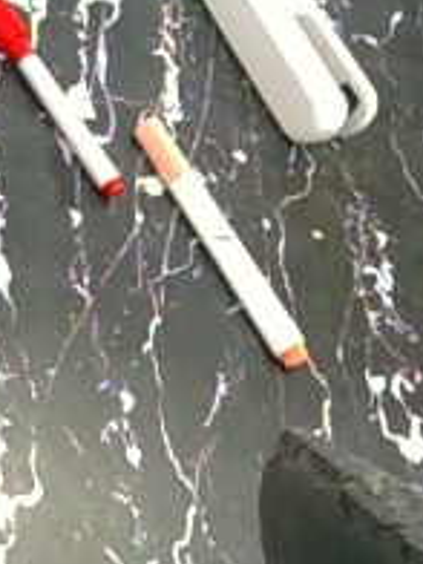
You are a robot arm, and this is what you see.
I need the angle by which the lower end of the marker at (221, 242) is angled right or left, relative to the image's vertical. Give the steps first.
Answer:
Ends: lower (303, 367); upper (141, 121)
Result: 33° right
